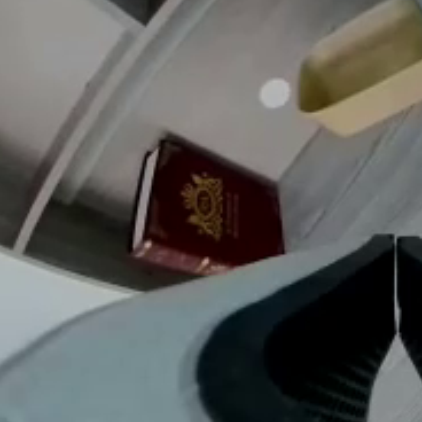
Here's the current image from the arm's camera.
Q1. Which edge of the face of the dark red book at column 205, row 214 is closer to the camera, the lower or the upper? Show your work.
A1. Normal (right, down, forward): x=0.54, y=-0.42, z=-0.73
Result: The lower edge

